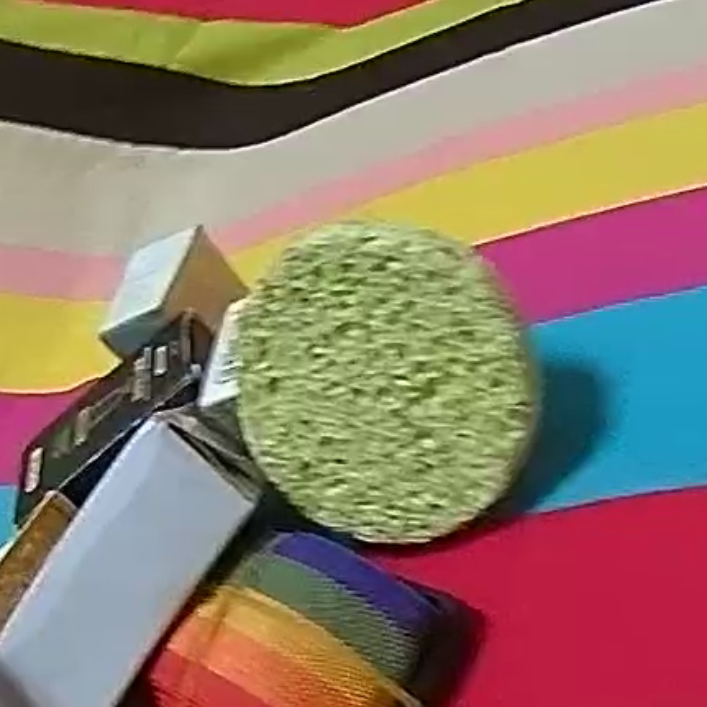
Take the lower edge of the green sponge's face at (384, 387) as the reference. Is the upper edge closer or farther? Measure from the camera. Closer.
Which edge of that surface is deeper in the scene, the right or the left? Left.
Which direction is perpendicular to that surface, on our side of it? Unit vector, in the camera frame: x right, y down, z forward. x=-0.38, y=0.23, z=-0.90
